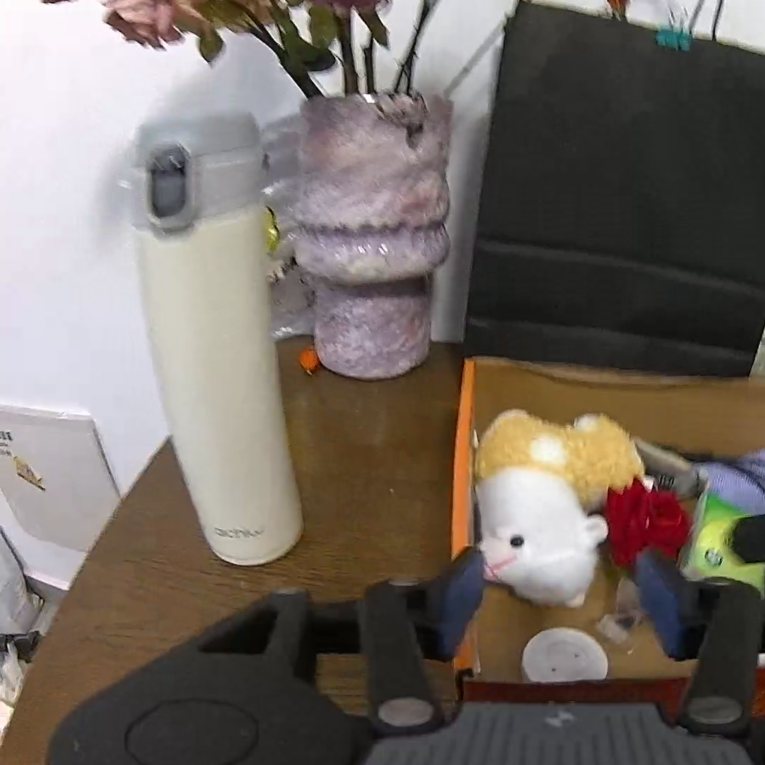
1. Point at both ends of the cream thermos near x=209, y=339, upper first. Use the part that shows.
x=196, y=110 and x=265, y=564
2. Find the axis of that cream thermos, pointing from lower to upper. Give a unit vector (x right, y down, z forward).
x=-0.02, y=-0.86, z=-0.51
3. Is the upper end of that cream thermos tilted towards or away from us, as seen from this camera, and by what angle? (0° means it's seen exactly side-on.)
Towards by 28 degrees
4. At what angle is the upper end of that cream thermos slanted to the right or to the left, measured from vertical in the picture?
Left by 9 degrees
